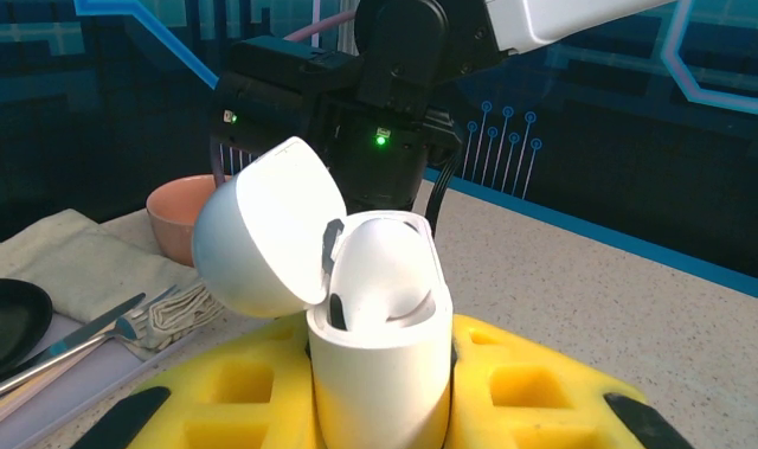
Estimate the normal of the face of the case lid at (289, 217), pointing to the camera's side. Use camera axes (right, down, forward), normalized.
[0.87, -0.44, -0.24]
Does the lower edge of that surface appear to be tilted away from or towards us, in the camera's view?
Towards
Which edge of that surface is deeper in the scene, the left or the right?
Right
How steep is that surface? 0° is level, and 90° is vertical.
55 deg
